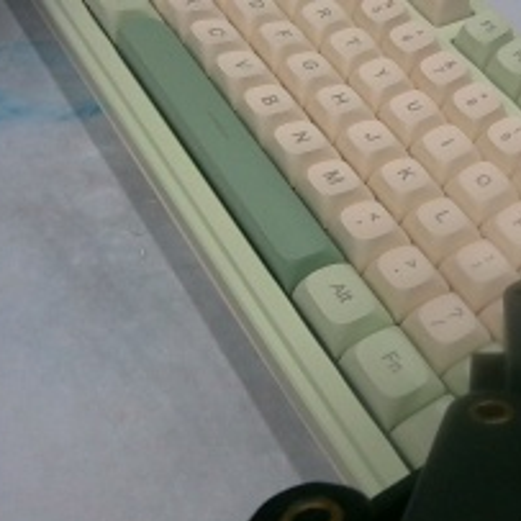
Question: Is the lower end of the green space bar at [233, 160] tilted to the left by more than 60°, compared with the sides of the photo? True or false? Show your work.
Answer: Ends: lower [319, 275]; upper [126, 16]
Result: false

